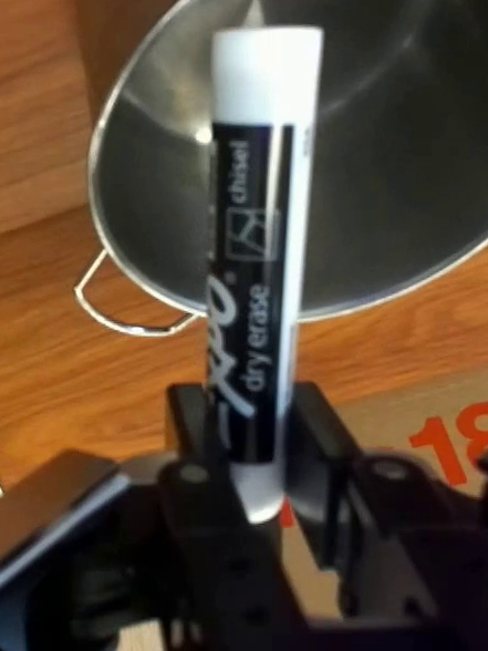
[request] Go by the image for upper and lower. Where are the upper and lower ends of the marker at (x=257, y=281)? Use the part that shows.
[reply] (x=268, y=26) and (x=247, y=523)
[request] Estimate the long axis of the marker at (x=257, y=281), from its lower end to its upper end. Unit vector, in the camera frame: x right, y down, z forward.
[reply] (0.03, -0.92, -0.40)
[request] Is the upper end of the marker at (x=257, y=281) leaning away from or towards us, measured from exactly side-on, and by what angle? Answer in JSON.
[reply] {"direction": "towards", "degrees": 22}
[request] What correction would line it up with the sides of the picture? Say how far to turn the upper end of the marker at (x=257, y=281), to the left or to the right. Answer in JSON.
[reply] {"turn": "left", "degrees": 2}
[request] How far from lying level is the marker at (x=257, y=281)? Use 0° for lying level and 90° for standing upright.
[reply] 26°
